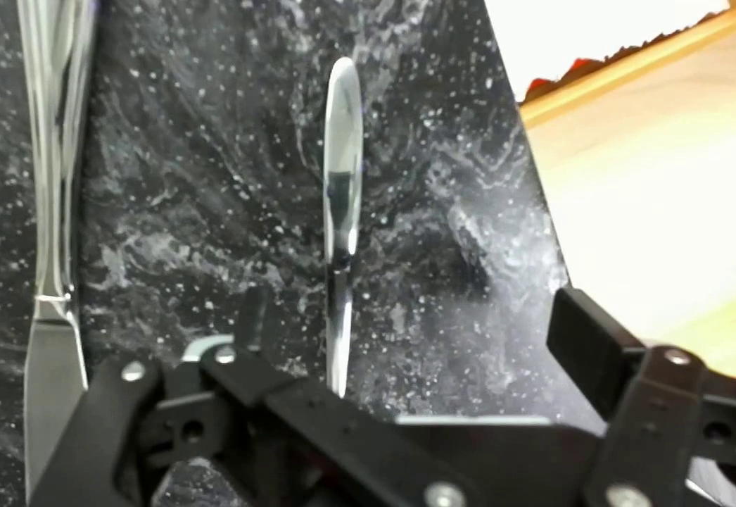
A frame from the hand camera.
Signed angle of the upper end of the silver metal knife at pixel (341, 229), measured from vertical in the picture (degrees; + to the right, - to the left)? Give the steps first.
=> Ends: upper (345, 57); lower (336, 395)
Result: 2
